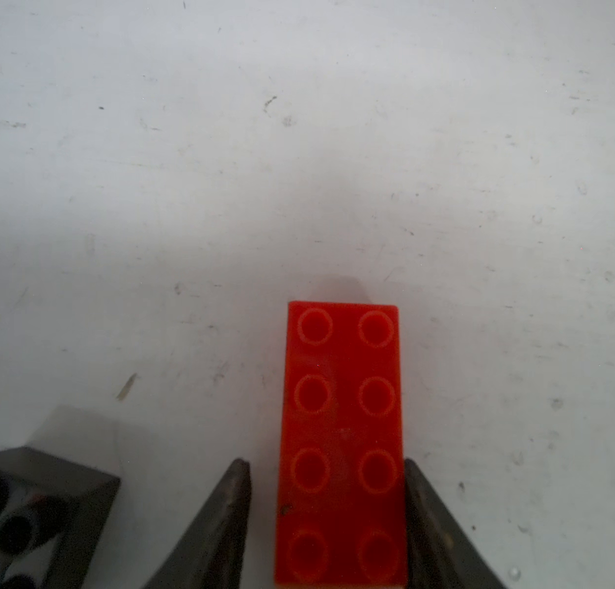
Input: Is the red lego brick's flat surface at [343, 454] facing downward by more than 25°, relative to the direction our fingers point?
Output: No.
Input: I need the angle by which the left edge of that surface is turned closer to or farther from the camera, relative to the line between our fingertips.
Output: Closer by 3°.
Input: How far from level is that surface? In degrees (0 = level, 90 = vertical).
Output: 1°.
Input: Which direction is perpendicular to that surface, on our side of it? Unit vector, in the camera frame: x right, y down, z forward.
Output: x=0.00, y=-0.27, z=-0.96
